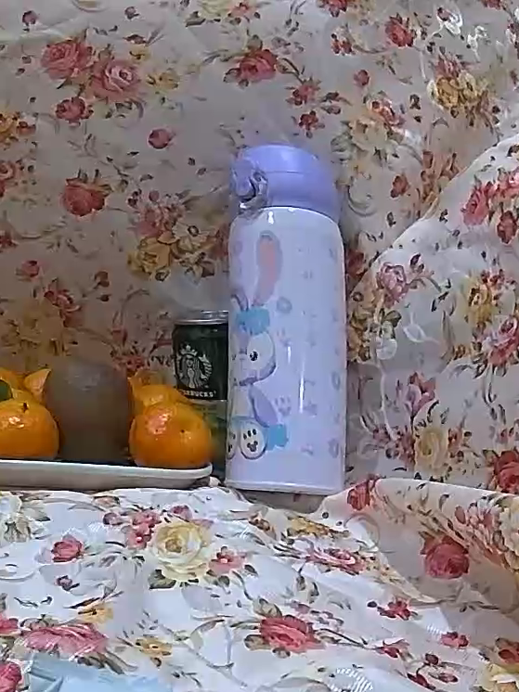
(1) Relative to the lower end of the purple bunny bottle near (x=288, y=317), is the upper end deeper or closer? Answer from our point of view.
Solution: Deeper
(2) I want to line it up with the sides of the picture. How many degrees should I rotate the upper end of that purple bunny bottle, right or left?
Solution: Turn it 1° left
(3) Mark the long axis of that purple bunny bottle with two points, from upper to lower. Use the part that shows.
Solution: (x=285, y=145) and (x=280, y=491)
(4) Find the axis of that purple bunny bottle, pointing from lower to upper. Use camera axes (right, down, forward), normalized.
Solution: (0.05, -0.98, 0.21)
